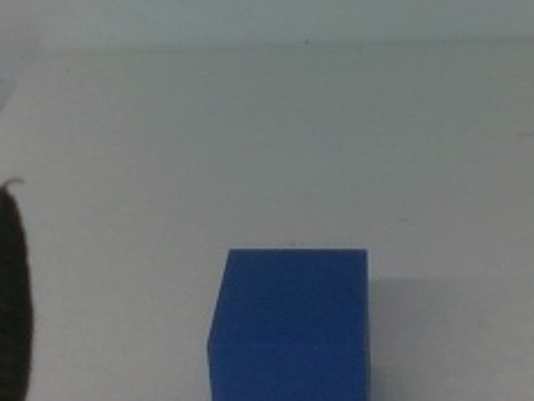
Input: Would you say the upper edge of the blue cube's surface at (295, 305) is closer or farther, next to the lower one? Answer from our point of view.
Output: farther
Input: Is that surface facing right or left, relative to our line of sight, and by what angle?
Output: left by 5 degrees
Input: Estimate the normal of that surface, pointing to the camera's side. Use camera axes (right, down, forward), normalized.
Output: (-0.07, -0.77, -0.64)
